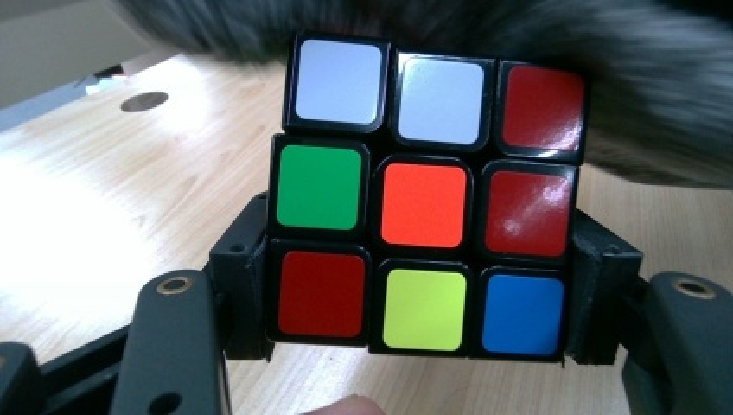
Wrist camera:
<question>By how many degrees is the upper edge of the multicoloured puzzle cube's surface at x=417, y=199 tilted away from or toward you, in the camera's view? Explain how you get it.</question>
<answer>Normal (right, down, forward): [-0.01, 0.07, -1.00]
Result: 3° toward.</answer>
